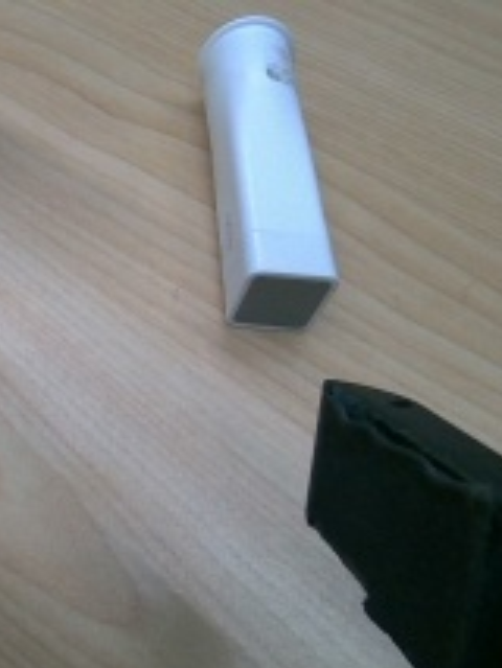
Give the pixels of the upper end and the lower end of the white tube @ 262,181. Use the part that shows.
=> 236,21 and 286,329
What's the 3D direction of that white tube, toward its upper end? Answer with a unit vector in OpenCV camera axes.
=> (-0.11, -0.84, 0.53)
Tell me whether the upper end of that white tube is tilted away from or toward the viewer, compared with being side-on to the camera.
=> away from the viewer
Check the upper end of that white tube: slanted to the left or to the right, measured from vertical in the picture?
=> to the left
